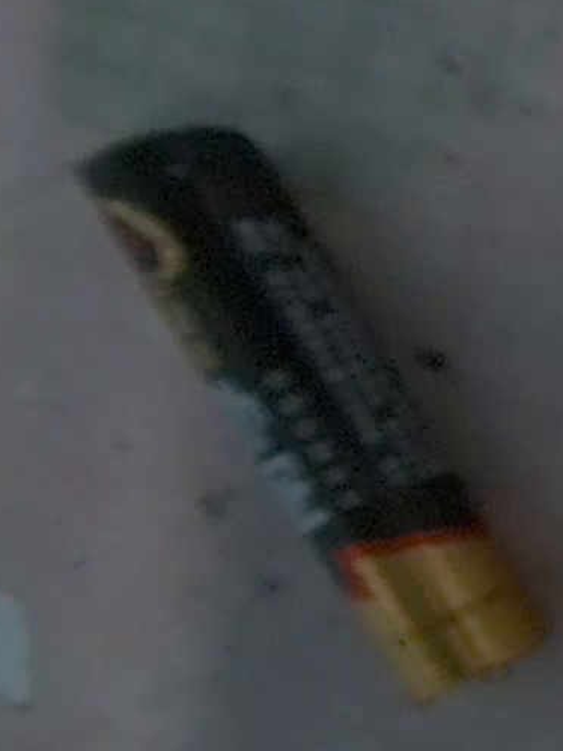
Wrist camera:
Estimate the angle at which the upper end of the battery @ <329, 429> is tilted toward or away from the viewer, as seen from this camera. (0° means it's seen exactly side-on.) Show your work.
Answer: Ends: upper <152, 134>; lower <478, 681>
Axis, lower to upper (right, down, forward): x=-0.39, y=-0.89, z=0.25
Result: away by 13 degrees
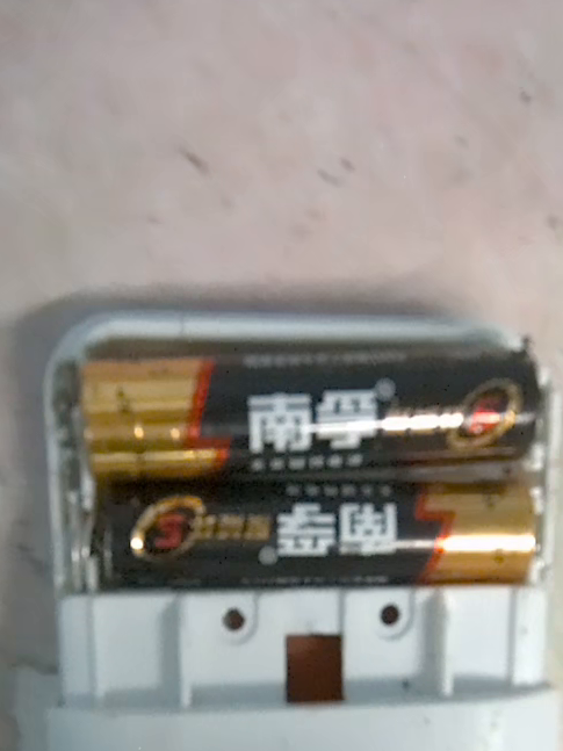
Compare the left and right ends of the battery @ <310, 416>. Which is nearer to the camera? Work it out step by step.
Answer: Ends: right <540, 411>; left <80, 421>
Axis, left to right (right, down, forward): x=0.99, y=-0.02, z=0.12
Result: left
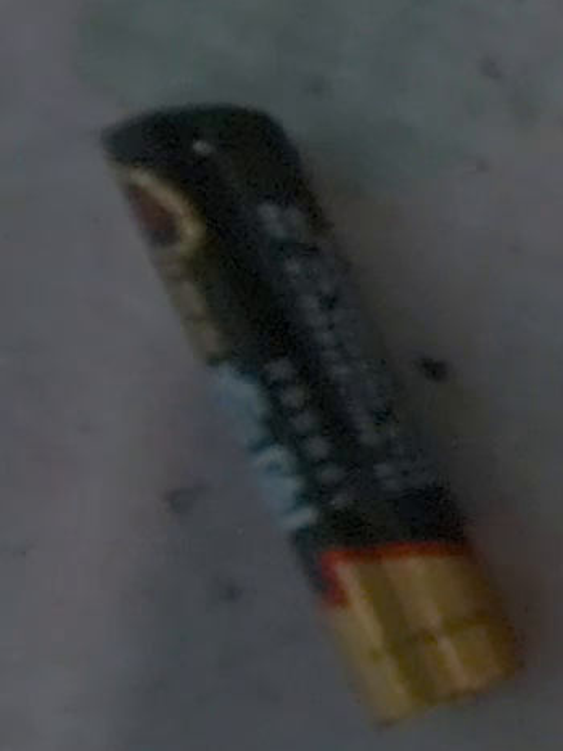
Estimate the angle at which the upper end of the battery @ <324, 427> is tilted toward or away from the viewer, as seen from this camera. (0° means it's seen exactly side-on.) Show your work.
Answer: Ends: upper <179, 108>; lower <449, 705>
Axis, lower to upper (right, down, forward): x=-0.31, y=-0.93, z=0.22
Result: away by 11 degrees
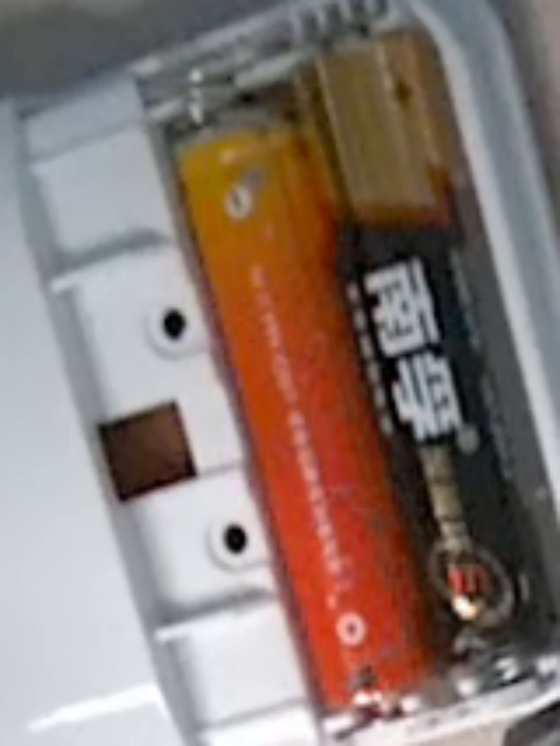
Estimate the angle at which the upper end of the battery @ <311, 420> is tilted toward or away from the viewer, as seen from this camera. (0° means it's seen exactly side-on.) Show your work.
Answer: Ends: upper <229, 114>; lower <388, 707>
Axis, lower to upper (right, down, forward): x=-0.27, y=-0.96, z=0.05
Result: away by 2 degrees
